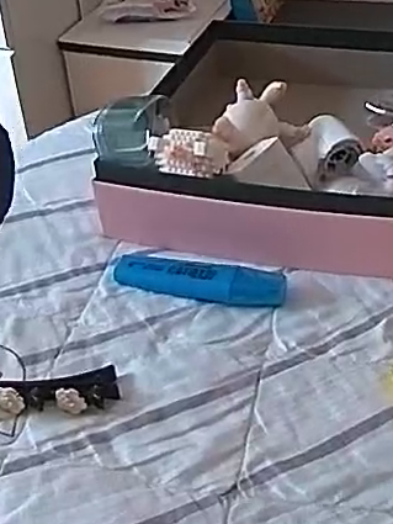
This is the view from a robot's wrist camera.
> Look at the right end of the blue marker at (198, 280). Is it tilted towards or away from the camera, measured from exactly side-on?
towards
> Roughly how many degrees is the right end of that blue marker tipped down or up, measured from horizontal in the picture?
down by 9°
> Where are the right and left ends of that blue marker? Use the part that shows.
(285, 292) and (111, 265)
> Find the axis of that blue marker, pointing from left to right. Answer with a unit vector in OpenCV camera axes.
(0.93, 0.13, -0.33)
